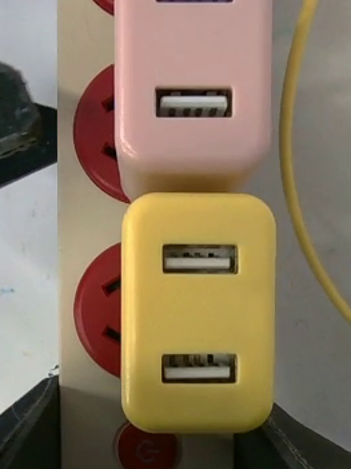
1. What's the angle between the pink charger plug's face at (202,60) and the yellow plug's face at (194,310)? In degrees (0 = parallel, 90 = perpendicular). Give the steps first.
Normal (right, down, forward): x=0.04, y=-0.14, z=-0.99
Other normal: x=0.00, y=-0.12, z=-0.99
Result: 3°
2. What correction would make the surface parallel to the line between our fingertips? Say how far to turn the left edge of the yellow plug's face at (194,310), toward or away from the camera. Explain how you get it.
Normal (right, down, forward): x=0.00, y=-0.12, z=-0.99
Line between the fingertips: x=1.00, y=0.00, z=0.04
Result: turn it 2° toward the camera
